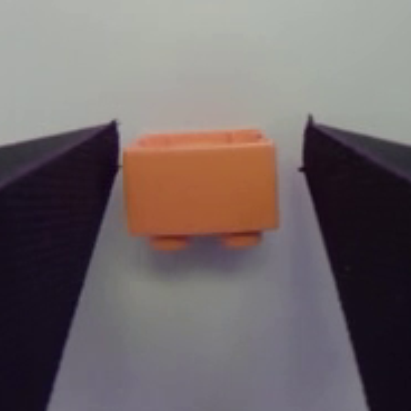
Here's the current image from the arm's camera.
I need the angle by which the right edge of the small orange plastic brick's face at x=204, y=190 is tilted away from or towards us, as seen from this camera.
2° towards us
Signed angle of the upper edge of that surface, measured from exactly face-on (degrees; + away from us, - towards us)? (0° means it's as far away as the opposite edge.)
-13
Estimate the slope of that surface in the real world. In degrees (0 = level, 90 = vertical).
2°
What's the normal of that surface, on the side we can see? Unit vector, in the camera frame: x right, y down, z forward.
[-0.04, 0.26, -0.96]
